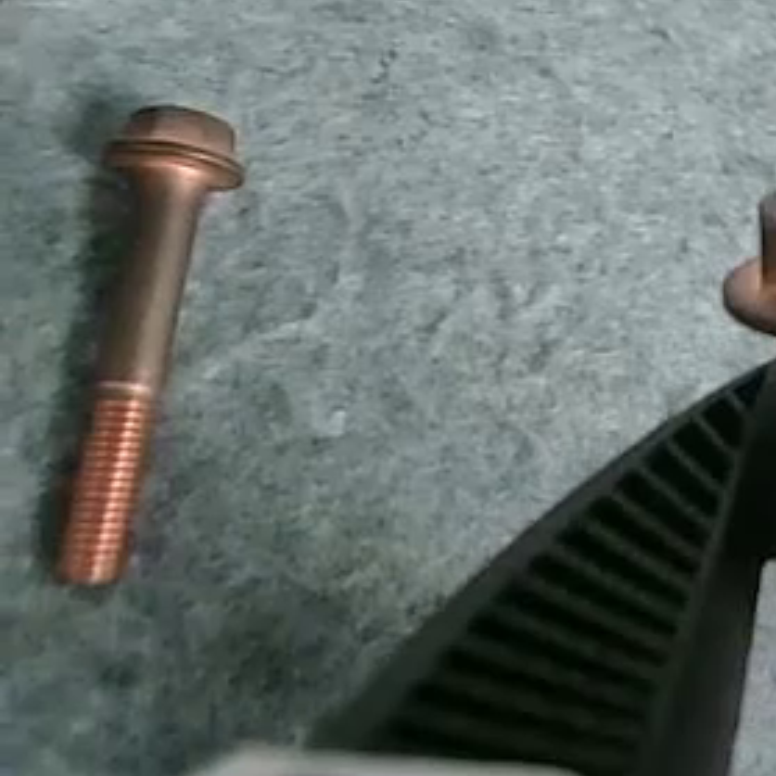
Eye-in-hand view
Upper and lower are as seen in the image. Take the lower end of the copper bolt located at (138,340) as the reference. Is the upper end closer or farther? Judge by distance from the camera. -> farther
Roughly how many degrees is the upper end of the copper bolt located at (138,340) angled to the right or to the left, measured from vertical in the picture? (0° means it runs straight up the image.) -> right by 13 deg
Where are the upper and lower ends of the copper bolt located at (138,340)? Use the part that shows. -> (190,110) and (85,585)
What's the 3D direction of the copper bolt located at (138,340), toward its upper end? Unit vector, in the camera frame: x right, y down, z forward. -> [0.13, -0.98, 0.14]
